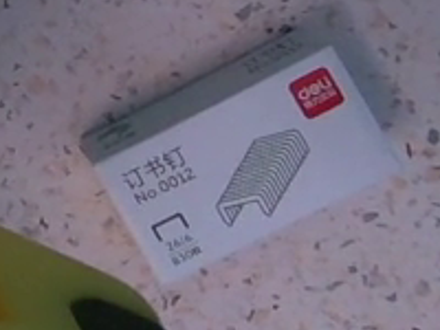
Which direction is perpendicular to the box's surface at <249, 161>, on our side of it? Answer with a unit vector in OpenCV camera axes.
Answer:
x=0.29, y=0.31, z=-0.91
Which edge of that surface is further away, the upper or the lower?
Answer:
lower
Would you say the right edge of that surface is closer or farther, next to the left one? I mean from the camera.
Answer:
farther
